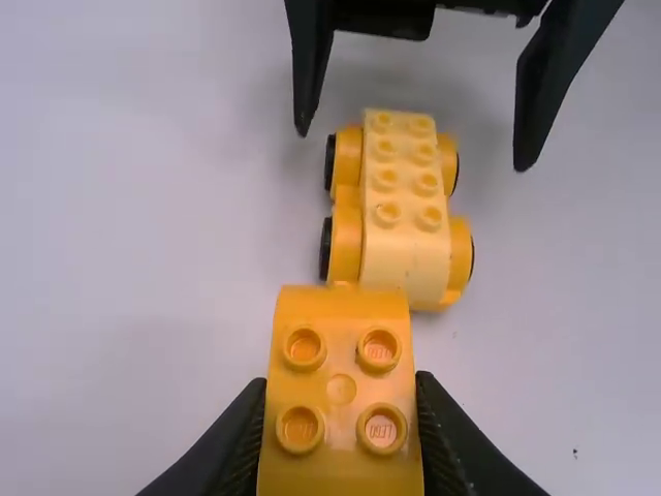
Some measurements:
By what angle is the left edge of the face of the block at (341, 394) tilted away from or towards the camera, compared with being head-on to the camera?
Towards the camera by 1 degree
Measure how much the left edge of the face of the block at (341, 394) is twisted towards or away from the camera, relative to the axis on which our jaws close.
Towards the camera by 1 degree
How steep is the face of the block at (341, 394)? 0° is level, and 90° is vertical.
6 degrees
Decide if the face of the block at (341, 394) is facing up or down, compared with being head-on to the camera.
Up
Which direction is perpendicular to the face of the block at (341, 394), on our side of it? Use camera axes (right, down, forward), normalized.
x=-0.01, y=-0.55, z=-0.84
